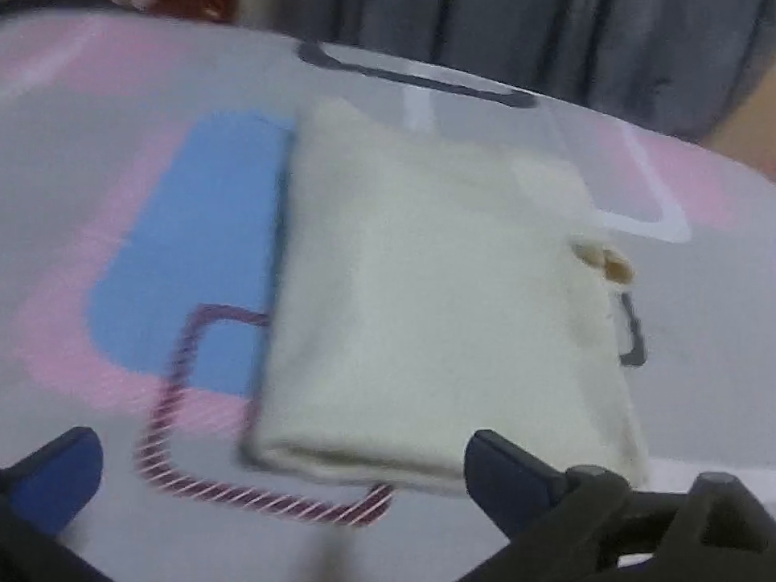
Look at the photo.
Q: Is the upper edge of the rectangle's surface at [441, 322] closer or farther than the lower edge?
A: Farther
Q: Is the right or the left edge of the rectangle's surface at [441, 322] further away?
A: Right
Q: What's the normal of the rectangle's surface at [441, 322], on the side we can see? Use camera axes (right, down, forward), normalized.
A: [0.26, -0.64, -0.72]
